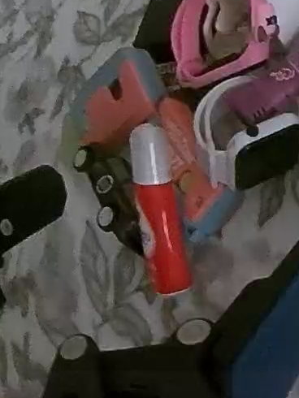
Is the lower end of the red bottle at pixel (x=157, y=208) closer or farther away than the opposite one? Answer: farther away
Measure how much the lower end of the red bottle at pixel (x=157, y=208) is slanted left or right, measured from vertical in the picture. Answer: right by 9°
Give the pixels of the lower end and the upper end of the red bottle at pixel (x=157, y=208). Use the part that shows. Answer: (x=174, y=294) and (x=148, y=122)
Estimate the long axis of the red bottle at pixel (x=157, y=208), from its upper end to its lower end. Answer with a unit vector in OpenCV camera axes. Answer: (0.12, 0.98, 0.16)
